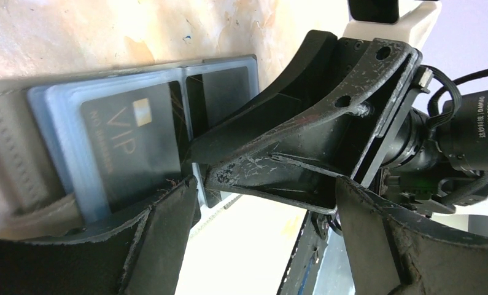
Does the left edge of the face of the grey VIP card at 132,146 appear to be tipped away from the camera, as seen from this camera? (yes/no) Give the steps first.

Normal (right, down, forward): x=0.82, y=0.12, z=-0.57
Result: no

